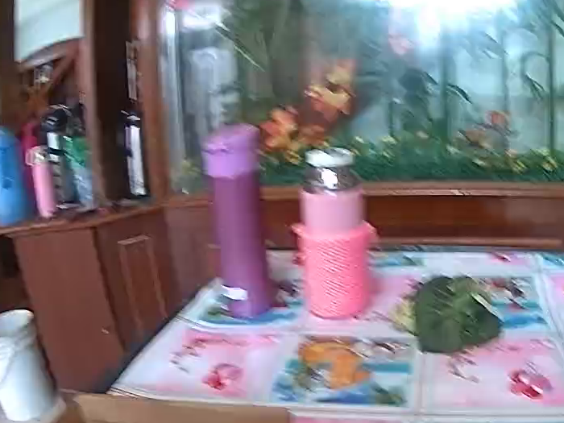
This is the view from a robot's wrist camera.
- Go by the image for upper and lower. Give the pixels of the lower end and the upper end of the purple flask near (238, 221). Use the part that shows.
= (255, 317) and (226, 125)
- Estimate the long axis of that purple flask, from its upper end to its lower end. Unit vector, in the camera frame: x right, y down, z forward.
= [0.13, 0.97, 0.22]
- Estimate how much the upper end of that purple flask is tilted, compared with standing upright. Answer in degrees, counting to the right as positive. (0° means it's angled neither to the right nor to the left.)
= -1
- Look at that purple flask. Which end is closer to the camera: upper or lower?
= The upper end
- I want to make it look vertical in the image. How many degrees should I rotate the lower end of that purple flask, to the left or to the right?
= Turn it to the left by 8°
